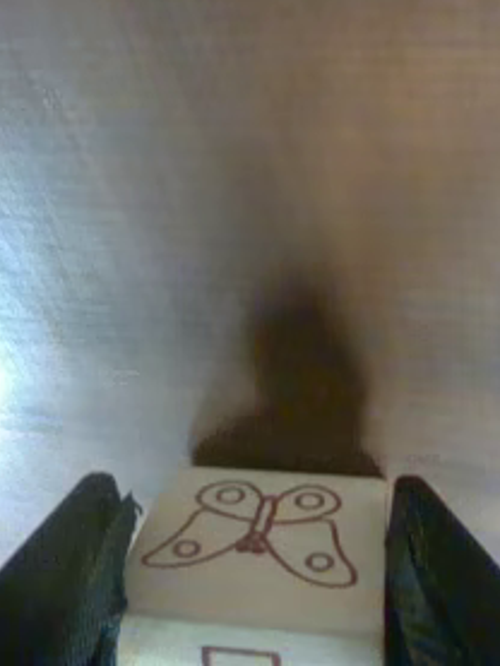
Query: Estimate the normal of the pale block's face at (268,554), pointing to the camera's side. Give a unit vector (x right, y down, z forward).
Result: [-0.03, -0.91, -0.41]
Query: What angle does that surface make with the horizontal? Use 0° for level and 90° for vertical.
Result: 81°.
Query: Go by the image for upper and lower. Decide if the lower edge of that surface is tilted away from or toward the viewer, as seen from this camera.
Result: Toward.
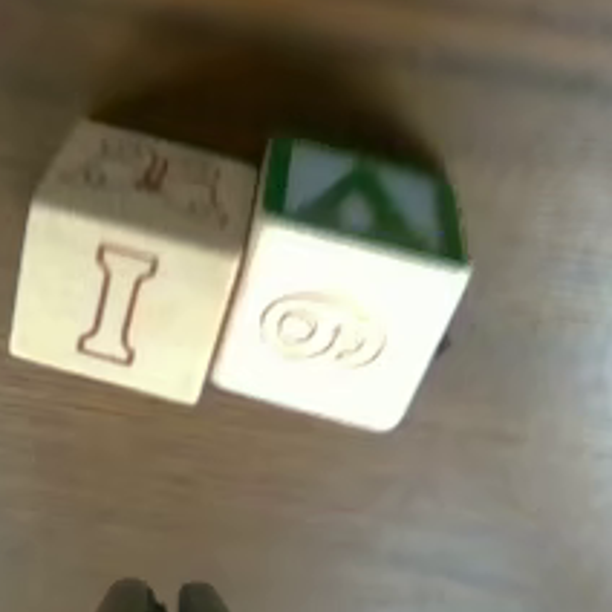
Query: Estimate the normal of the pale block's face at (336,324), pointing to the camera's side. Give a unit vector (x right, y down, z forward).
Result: [-0.05, 0.54, -0.84]
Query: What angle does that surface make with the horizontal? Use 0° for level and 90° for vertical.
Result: 1°.
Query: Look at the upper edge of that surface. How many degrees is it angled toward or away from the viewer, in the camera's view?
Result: 34° toward.
